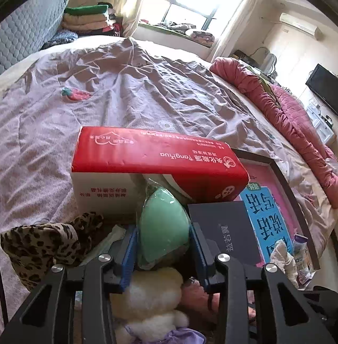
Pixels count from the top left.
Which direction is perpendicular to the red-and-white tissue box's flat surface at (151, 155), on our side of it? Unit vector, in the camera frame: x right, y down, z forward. [0.32, -0.65, -0.69]
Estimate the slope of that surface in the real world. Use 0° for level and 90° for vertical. 3°
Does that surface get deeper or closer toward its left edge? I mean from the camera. Closer
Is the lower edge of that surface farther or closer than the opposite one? Closer
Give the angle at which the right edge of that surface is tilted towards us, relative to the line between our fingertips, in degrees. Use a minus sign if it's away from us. -17
